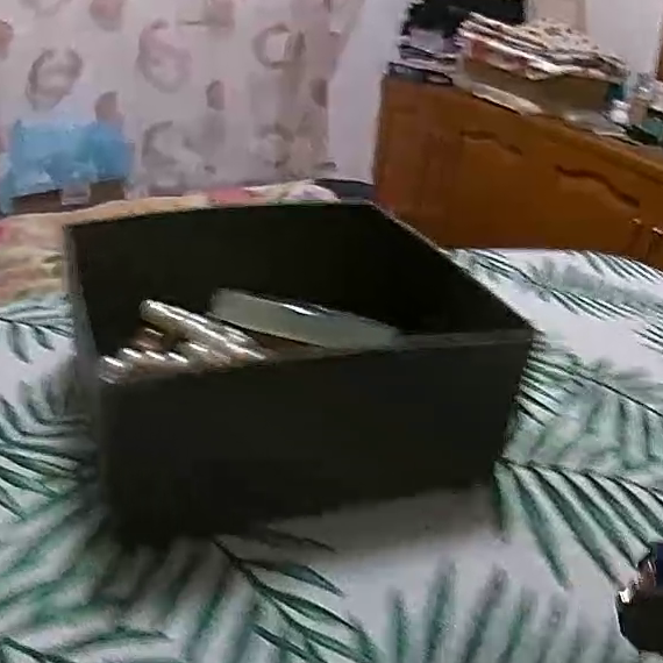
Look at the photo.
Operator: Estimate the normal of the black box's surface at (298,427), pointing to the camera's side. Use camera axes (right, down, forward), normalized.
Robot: [0.37, 0.47, -0.80]
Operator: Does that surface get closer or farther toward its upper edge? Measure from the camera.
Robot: closer
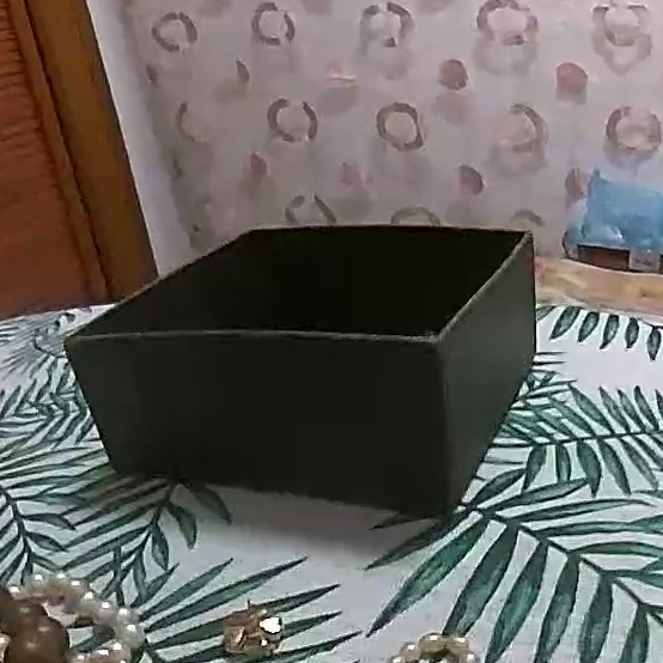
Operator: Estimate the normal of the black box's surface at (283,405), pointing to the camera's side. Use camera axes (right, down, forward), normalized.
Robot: [-0.40, 0.40, -0.82]
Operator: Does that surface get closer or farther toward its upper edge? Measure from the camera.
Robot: closer
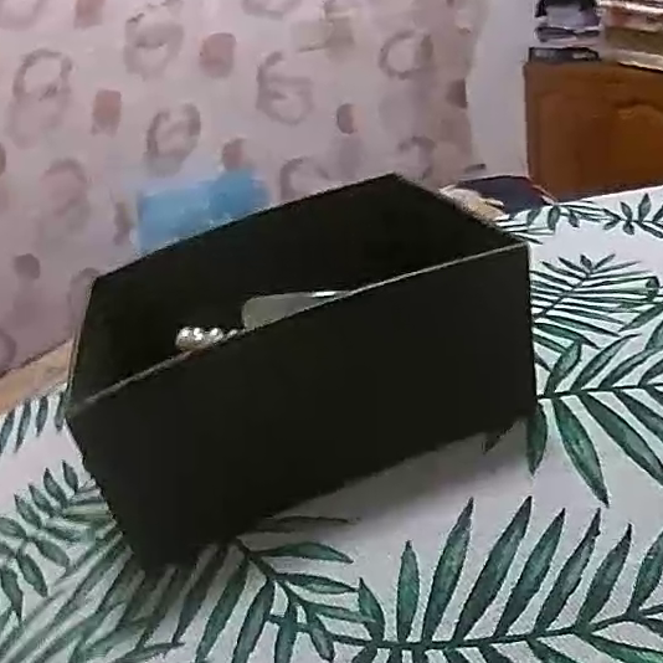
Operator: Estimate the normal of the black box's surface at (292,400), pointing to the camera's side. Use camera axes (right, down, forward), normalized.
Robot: [0.25, 0.36, -0.90]
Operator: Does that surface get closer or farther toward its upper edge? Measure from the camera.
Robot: closer
